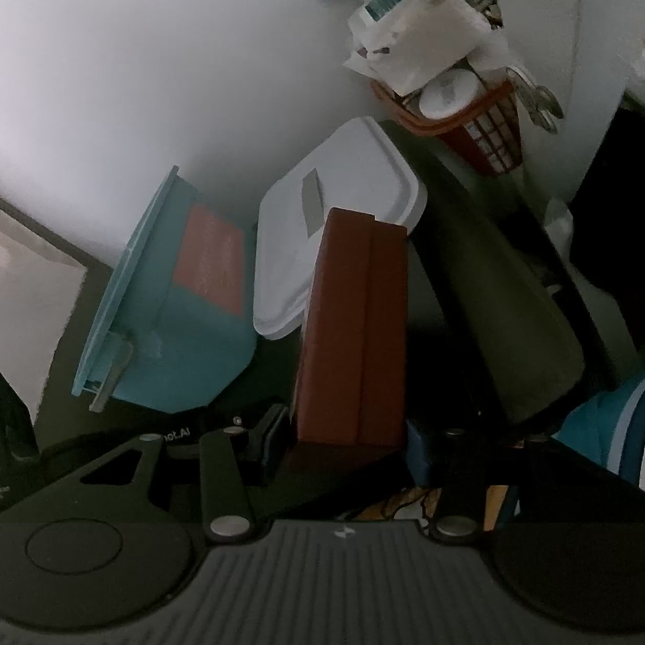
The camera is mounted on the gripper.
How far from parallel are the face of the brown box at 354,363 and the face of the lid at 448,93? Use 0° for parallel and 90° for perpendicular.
57 deg

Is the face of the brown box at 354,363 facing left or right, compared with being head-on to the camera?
Right

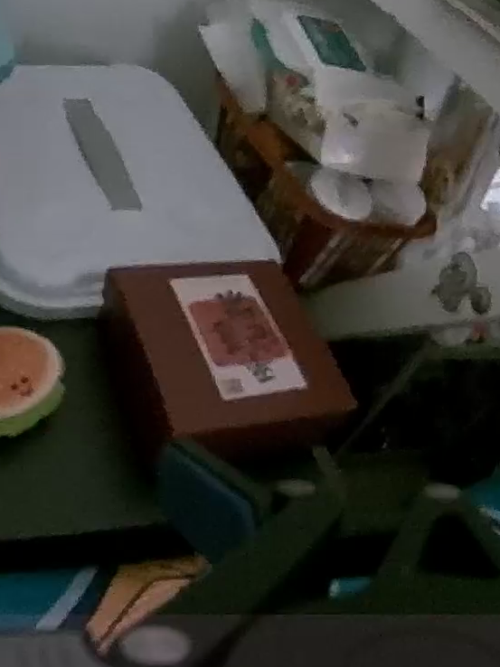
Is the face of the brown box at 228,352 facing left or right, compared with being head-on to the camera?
Right

